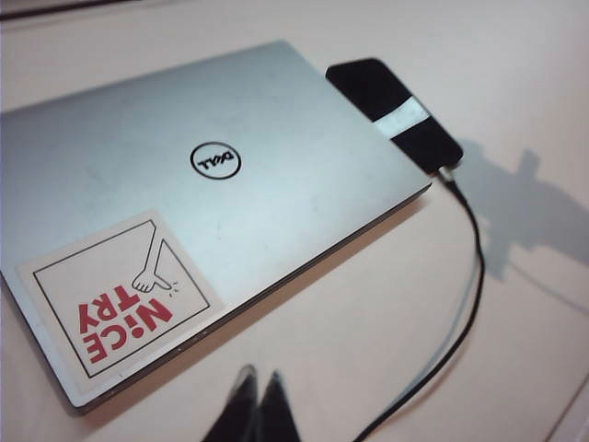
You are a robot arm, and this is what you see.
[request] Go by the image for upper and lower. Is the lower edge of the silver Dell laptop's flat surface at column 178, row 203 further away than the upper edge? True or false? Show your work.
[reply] Normal (right, down, forward): (0.22, -0.56, -0.80)
Result: false
